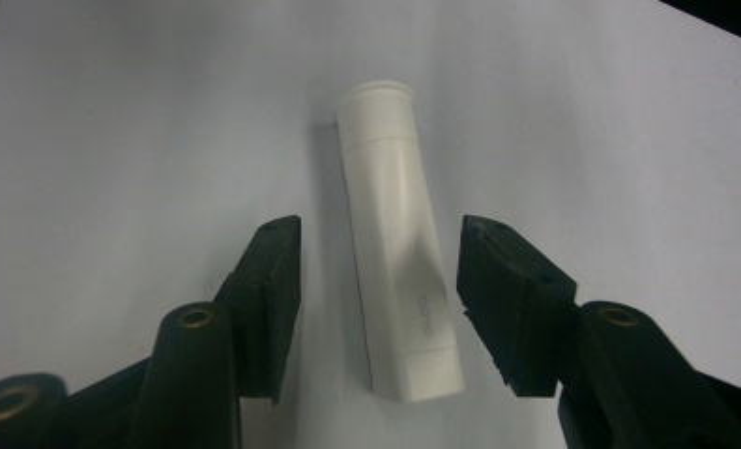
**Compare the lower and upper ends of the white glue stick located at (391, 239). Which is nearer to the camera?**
lower

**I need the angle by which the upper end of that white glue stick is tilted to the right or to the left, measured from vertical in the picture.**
left by 9 degrees

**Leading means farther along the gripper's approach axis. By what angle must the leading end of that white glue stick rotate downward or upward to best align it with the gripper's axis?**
turn it down by 57 degrees

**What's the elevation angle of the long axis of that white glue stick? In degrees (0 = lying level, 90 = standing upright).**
2 degrees

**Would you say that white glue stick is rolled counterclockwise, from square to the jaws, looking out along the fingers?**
yes

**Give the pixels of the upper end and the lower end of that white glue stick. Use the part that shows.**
(367, 83) and (416, 401)

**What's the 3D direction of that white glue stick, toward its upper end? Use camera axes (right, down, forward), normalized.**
x=-0.14, y=-0.96, z=0.25

